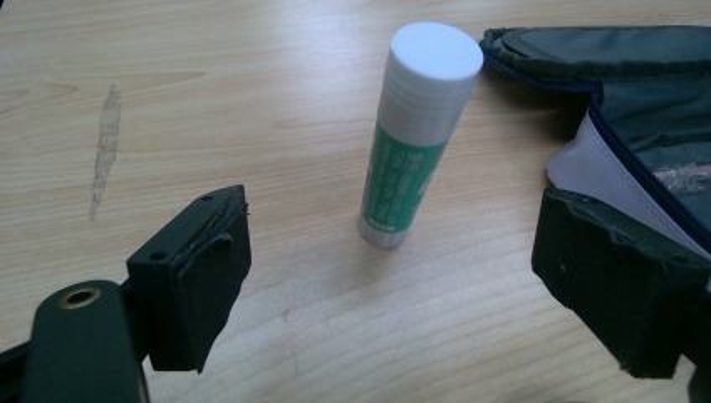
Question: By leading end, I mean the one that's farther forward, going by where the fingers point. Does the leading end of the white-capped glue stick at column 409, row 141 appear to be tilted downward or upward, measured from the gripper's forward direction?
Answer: Down.

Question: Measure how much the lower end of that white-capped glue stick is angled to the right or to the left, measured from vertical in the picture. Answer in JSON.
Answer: {"direction": "left", "degrees": 17}

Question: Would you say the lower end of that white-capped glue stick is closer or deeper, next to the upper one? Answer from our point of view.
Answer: Deeper.

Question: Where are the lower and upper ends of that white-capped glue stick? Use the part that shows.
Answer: column 377, row 245 and column 445, row 24

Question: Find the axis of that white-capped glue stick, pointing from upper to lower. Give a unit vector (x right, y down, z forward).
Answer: x=-0.09, y=0.57, z=0.82

